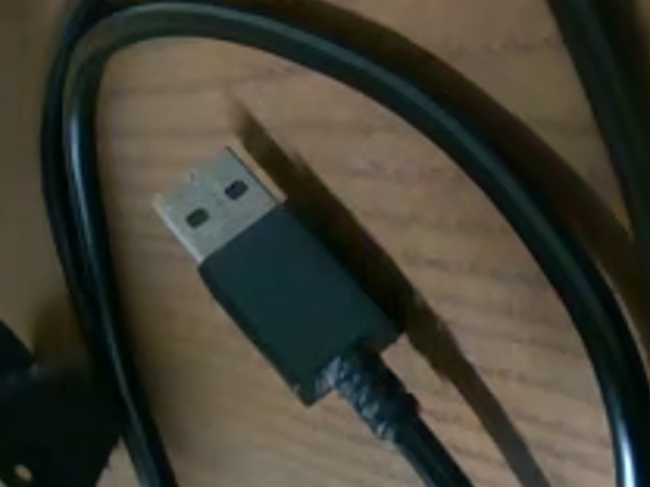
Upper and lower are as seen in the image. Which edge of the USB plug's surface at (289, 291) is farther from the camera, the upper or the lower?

Upper

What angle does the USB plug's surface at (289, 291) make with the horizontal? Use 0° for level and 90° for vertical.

46°

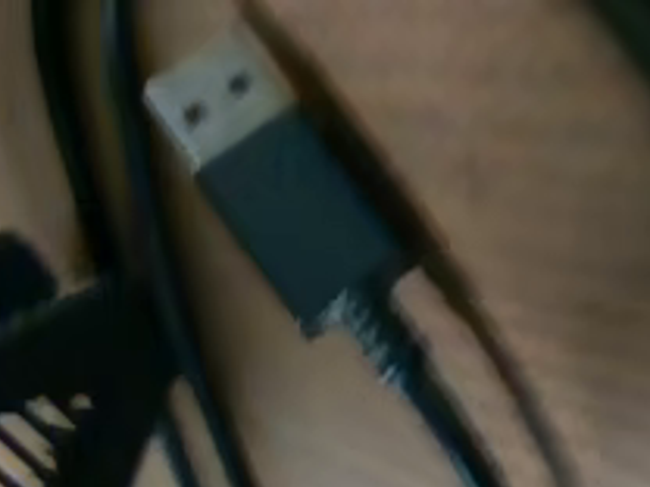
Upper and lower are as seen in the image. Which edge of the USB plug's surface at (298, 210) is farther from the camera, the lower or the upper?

Upper

